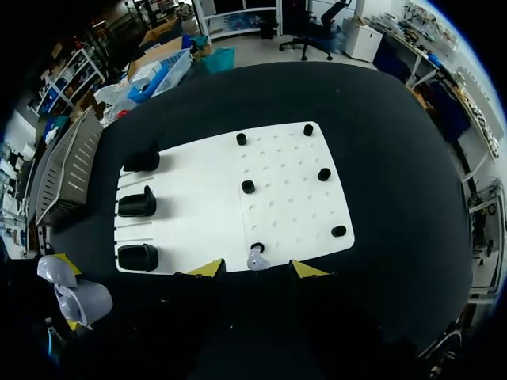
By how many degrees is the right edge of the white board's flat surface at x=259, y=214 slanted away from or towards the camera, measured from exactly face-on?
Towards by 3 deg.
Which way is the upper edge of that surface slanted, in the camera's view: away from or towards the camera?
Away.
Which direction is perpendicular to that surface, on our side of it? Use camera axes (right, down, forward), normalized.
[-0.09, -0.32, -0.94]
